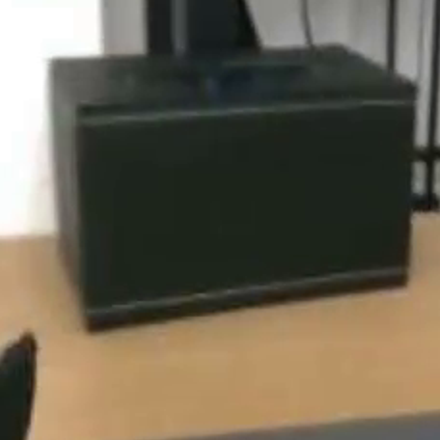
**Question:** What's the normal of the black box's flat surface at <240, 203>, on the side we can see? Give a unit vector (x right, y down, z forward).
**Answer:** x=0.29, y=0.26, z=-0.92

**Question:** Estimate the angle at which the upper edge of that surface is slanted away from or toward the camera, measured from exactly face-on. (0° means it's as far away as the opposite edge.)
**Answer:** 15° toward

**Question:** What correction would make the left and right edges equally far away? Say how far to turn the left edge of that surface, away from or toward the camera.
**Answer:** turn it 19° away from the camera

